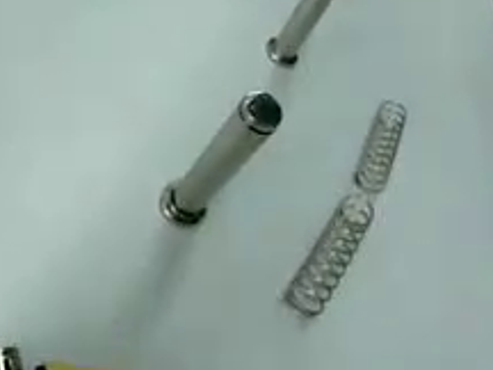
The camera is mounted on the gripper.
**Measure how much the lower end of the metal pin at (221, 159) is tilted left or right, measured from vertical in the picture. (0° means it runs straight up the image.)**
40° left

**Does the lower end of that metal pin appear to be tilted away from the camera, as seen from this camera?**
yes

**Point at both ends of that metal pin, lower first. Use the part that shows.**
(168, 221) and (271, 96)

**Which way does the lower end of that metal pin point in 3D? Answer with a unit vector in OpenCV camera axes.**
x=-0.46, y=0.44, z=0.77

